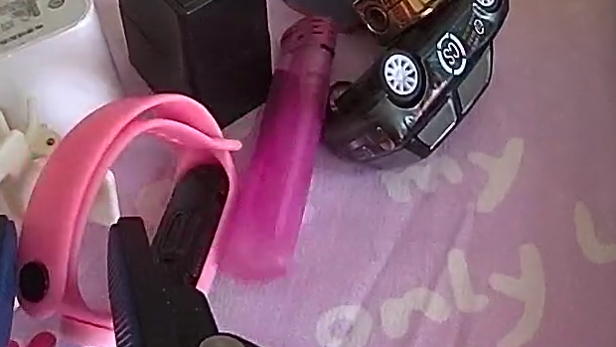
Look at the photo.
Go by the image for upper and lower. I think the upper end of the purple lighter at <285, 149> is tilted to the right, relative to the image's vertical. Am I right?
yep

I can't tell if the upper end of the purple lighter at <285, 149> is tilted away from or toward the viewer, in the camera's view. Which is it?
away from the viewer

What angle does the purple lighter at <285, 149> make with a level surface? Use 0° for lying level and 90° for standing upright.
4°

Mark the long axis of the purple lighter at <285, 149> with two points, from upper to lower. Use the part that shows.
<312, 15> and <249, 281>

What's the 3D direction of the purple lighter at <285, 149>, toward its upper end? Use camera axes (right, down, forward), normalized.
[0.19, -0.88, 0.44]

